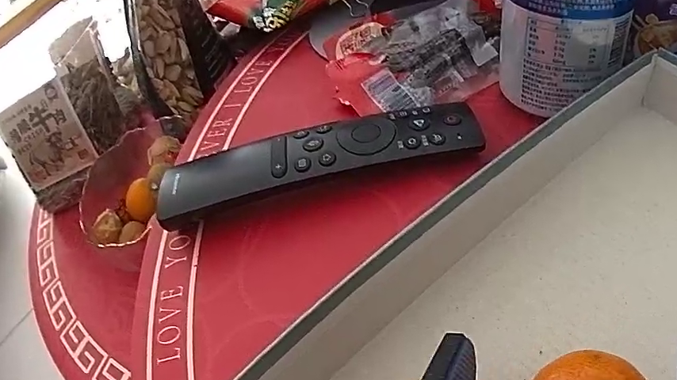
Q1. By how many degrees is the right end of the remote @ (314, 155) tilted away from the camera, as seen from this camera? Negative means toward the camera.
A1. -4

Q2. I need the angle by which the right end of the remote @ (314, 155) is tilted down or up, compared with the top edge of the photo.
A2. Up by 15 degrees

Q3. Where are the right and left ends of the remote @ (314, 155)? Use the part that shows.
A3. (480, 118) and (153, 204)

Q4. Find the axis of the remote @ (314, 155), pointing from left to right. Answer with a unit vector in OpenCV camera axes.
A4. x=0.97, y=-0.24, z=-0.02

